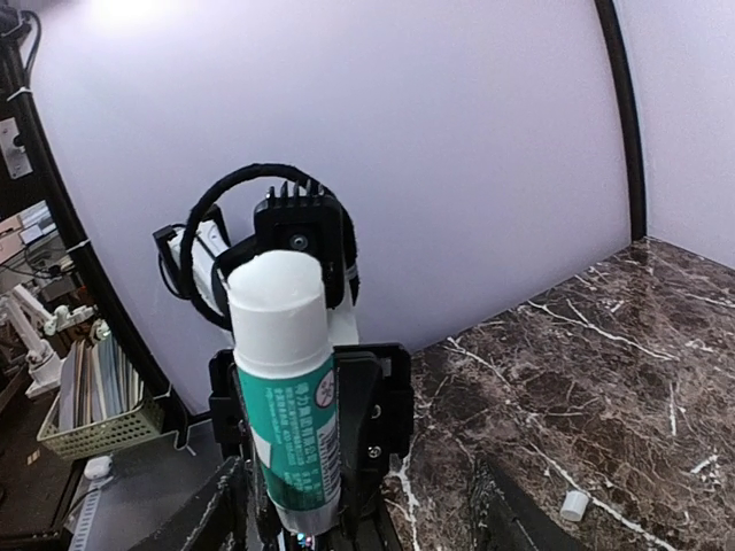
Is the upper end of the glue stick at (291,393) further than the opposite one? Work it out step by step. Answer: Ends: upper (273,250); lower (316,534)
Axis, lower to upper (right, down, forward): x=-0.03, y=-0.95, z=-0.31
Result: no
